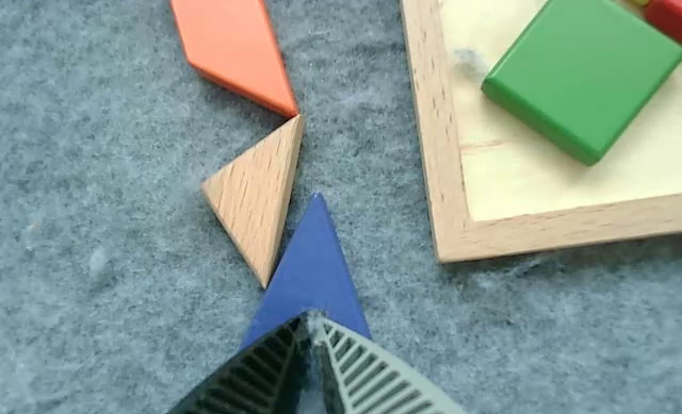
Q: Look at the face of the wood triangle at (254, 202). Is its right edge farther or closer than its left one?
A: closer
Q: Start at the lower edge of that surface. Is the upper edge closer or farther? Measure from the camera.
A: farther
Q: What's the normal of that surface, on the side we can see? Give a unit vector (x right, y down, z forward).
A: x=-0.11, y=-0.15, z=-0.98
